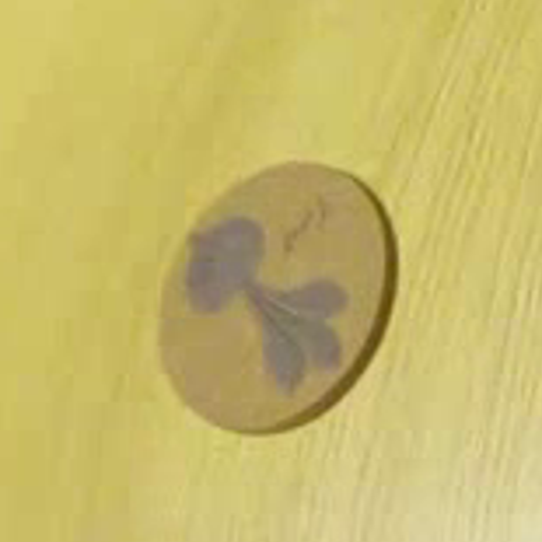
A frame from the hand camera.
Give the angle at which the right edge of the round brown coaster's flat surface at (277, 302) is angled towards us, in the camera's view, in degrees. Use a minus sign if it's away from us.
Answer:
42
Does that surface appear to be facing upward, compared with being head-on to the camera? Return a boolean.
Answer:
True
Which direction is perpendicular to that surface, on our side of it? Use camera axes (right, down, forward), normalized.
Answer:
[-0.63, -0.38, -0.68]
